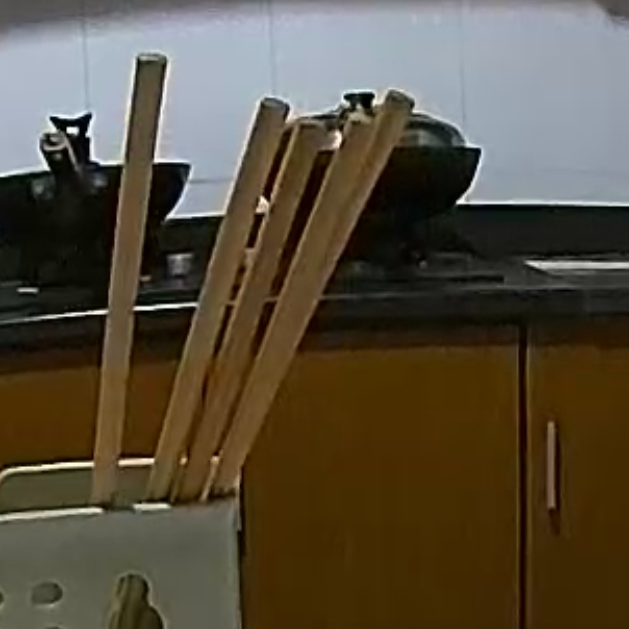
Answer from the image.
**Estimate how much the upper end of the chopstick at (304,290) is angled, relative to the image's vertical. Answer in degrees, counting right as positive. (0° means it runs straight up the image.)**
23

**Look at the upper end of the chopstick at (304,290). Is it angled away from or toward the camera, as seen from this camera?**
toward the camera

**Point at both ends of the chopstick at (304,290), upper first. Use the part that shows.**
(393,87) and (218,496)

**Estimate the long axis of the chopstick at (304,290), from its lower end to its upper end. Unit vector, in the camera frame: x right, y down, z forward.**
(0.36, -0.86, -0.37)

